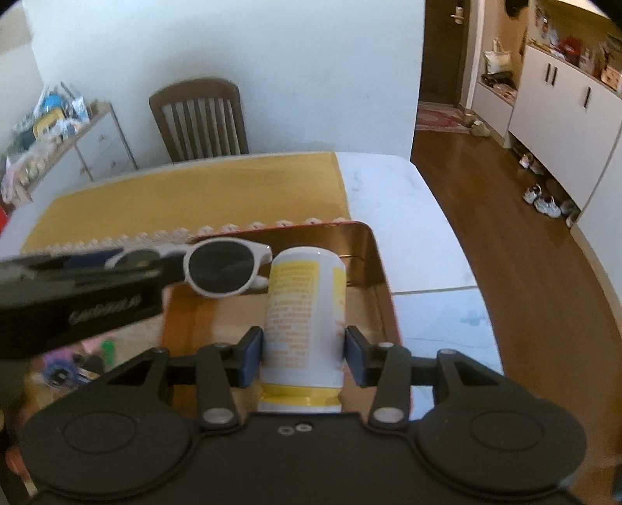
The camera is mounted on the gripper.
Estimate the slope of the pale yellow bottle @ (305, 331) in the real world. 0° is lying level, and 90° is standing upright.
11°

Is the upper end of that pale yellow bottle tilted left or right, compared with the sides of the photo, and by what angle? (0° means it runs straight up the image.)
4° right

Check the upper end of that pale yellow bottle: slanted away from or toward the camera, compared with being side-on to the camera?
away

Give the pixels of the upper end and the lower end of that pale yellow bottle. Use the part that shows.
(311, 247) and (298, 414)

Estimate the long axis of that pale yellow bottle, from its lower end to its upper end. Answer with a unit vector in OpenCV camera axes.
(0.06, -0.88, 0.47)

